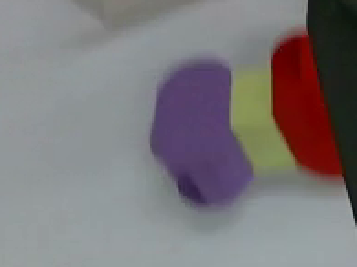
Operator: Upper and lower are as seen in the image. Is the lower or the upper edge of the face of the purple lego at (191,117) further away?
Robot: Upper
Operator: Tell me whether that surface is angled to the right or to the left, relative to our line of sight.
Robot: Left
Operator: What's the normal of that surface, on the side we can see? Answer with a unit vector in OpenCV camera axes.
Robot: [-0.40, -0.59, -0.70]
